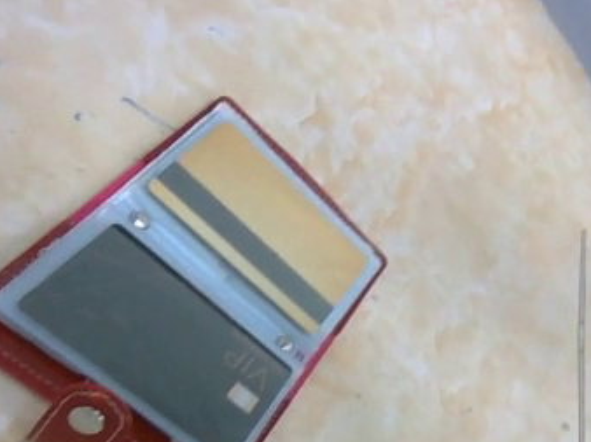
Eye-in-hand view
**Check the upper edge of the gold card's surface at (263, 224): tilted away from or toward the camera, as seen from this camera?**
away from the camera

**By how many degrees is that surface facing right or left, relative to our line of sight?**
right by 28°

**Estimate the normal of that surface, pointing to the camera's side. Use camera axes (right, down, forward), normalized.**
(0.47, -0.40, -0.79)

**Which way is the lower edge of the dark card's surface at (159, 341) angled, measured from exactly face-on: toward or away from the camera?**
toward the camera

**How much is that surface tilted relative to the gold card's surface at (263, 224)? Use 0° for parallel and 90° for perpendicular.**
8°

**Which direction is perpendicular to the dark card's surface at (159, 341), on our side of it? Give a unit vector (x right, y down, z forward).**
(0.53, -0.49, -0.70)

